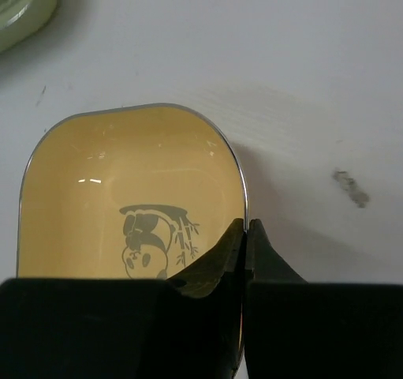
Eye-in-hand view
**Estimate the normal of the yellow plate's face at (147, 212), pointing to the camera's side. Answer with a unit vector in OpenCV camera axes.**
[-0.37, -0.04, -0.93]

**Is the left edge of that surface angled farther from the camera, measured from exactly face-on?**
yes

